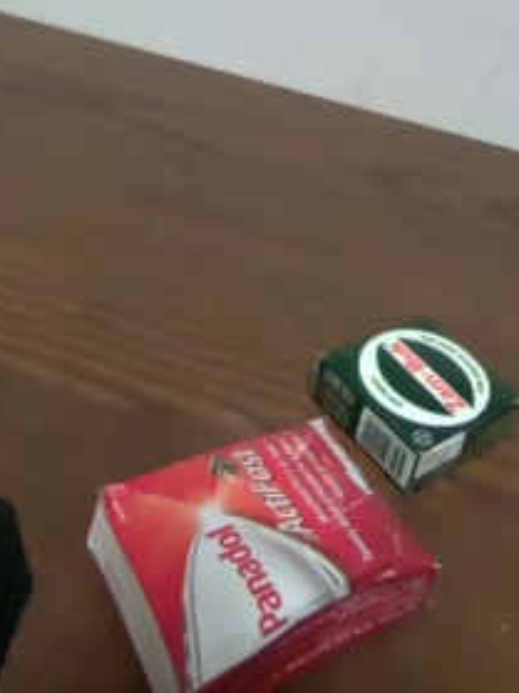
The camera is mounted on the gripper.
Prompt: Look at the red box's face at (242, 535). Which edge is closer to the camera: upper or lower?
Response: lower

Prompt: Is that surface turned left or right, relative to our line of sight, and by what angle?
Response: right by 2 degrees

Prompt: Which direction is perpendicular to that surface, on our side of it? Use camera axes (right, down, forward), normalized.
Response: [0.05, -0.78, -0.63]

